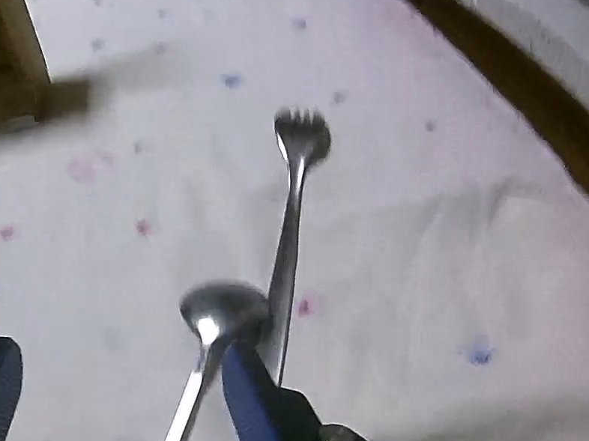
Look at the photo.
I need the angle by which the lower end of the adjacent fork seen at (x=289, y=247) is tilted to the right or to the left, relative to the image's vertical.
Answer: to the left by 8 degrees
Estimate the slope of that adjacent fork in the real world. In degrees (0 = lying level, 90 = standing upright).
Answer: 0 degrees
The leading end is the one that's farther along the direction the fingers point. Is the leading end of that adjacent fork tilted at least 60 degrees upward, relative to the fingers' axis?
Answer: nope
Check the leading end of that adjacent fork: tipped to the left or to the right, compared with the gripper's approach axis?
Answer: to the right
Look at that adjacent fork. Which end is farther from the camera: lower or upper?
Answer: the upper end
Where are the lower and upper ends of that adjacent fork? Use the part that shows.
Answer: (x=265, y=383) and (x=302, y=110)
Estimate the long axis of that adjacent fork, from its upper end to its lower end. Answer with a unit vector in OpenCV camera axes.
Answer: [-0.09, 0.74, -0.66]
